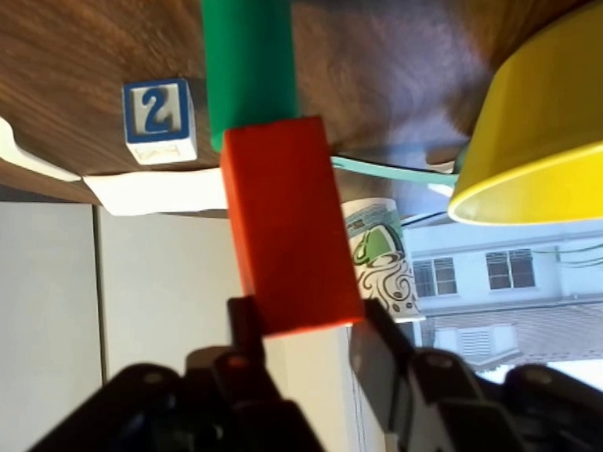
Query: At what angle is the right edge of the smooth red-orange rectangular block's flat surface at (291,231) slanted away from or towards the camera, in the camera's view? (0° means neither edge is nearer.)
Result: 9° away from the camera
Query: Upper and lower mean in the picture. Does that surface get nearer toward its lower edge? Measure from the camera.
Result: yes
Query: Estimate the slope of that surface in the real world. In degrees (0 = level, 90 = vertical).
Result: 87°
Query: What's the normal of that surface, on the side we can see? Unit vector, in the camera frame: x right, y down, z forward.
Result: (0.18, -0.25, -0.95)
